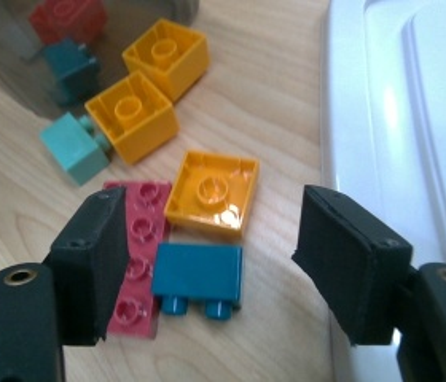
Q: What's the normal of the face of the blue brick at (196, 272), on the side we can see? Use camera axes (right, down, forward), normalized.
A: (-0.11, -0.44, -0.89)
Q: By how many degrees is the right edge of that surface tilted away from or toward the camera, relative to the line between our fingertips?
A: 12° toward.
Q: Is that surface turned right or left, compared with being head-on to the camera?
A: Left.
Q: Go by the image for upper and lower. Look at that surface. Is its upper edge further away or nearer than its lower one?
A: Further away.
